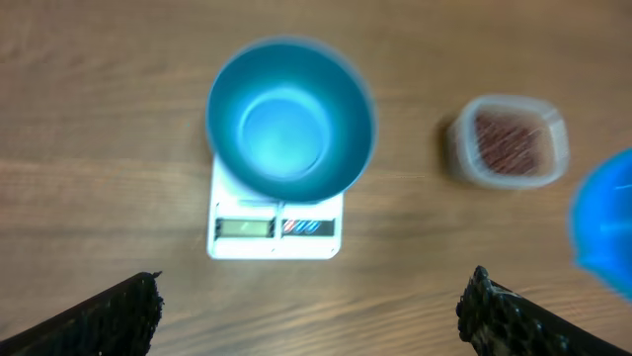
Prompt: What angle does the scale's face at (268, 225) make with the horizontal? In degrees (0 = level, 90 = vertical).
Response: 6 deg.

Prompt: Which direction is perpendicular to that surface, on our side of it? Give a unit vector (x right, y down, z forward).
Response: [0.27, -0.05, -0.96]

